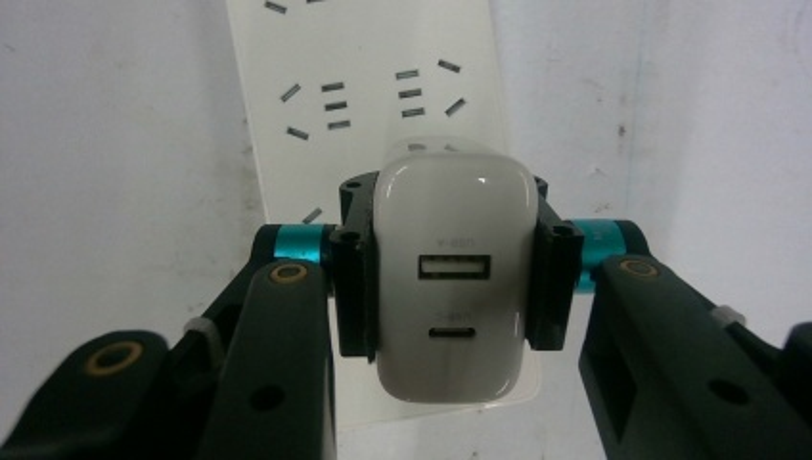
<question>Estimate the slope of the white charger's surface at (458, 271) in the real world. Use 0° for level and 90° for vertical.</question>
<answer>9°</answer>
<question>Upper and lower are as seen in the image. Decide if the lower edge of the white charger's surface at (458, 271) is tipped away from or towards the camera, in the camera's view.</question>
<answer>Away</answer>
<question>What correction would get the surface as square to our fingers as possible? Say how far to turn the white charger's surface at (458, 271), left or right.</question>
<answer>Turn it right by 1°</answer>
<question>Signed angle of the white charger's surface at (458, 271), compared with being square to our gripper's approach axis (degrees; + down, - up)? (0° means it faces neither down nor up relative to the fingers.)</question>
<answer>-4</answer>
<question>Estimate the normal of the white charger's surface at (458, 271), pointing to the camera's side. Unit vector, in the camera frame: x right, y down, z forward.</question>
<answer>x=-0.01, y=0.24, z=-0.97</answer>
